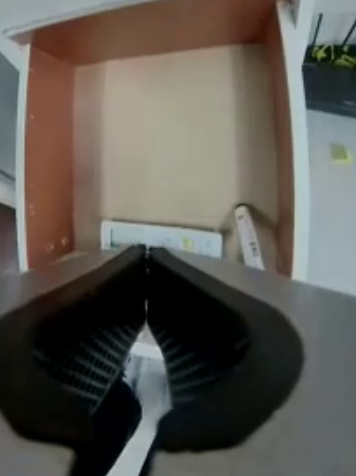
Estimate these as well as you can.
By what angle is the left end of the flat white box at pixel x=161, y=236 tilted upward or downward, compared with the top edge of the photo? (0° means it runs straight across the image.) Upward by 6°
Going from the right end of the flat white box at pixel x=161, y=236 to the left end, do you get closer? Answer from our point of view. No
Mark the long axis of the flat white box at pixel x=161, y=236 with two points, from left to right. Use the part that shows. x=100, y=229 and x=223, y=241
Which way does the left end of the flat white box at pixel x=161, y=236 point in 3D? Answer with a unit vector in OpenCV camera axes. x=-0.97, y=-0.09, z=0.22
